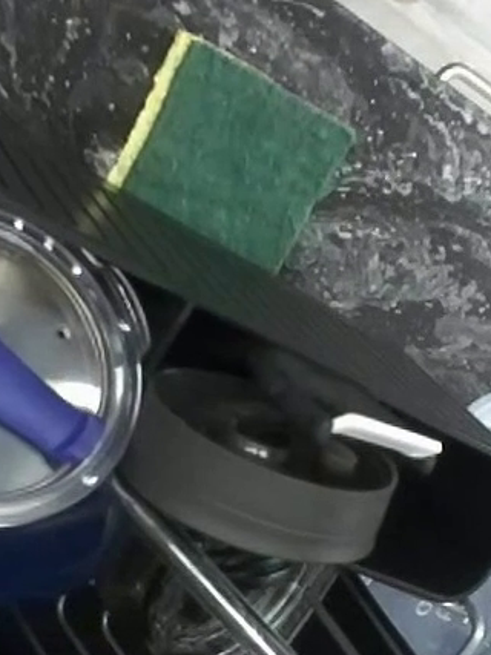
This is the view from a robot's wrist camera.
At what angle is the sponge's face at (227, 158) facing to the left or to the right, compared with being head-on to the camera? right by 19 degrees
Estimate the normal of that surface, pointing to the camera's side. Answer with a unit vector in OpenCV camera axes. [0.33, 0.38, -0.86]
